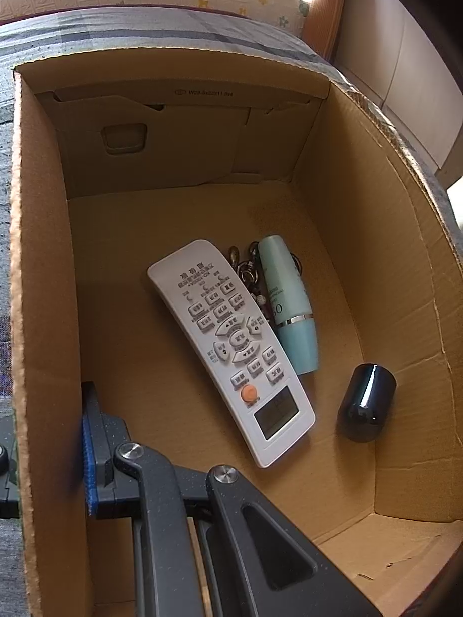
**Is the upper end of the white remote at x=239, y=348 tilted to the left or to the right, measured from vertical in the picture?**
To the left.

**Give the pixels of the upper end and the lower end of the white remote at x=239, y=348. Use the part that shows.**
x=175, y=248 and x=289, y=454

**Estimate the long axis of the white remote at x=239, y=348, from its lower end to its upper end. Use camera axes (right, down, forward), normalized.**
x=-0.55, y=-0.83, z=0.06

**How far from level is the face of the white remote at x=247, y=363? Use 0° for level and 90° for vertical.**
8°.

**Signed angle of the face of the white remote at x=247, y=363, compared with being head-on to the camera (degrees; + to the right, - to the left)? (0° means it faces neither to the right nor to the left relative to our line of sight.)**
25

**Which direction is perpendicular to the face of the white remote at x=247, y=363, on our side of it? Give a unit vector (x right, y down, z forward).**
x=0.36, y=-0.30, z=-0.88

